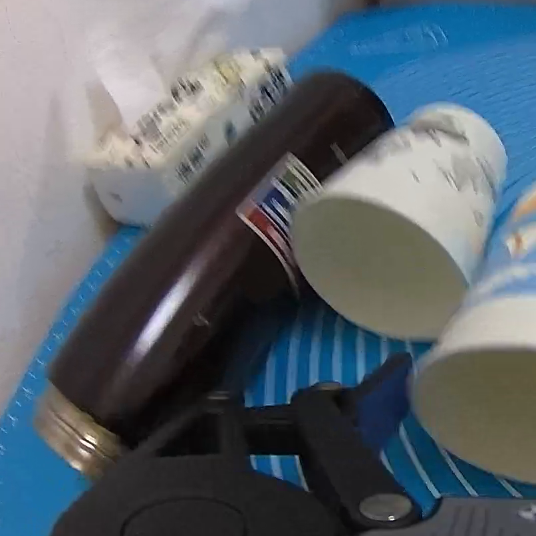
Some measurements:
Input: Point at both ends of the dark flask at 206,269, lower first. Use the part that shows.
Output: 99,486 and 353,73
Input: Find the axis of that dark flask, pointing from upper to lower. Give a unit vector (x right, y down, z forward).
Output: [-0.49, 0.78, -0.39]
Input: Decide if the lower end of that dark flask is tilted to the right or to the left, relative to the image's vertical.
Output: To the left
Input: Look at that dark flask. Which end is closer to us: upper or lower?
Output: The lower end
